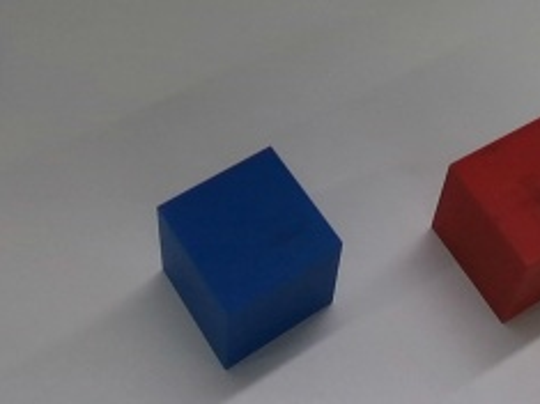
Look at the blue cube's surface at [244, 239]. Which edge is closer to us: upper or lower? Lower
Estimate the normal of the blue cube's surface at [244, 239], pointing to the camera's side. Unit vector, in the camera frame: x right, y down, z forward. (0.03, -0.40, -0.92)
